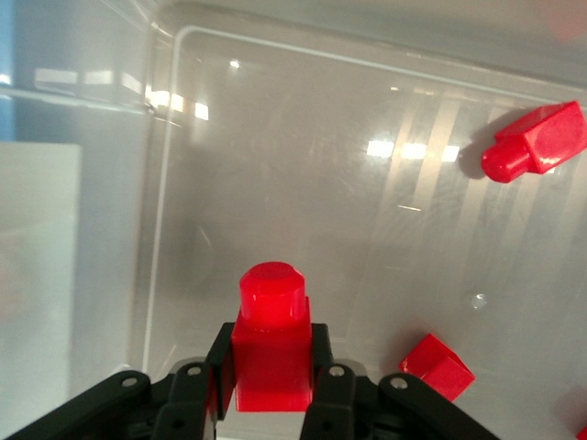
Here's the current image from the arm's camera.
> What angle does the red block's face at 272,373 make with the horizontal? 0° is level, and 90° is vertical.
7 deg
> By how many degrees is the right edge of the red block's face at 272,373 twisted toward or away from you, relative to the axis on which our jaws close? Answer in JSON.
{"direction": "toward", "degrees": 4}
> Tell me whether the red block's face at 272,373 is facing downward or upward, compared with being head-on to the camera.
down
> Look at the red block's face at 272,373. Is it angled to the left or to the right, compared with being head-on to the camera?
left
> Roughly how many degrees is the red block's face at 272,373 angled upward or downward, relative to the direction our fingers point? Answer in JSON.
{"direction": "down", "degrees": 5}
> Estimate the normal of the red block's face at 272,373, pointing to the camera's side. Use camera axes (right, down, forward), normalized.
x=-0.07, y=0.16, z=-0.98
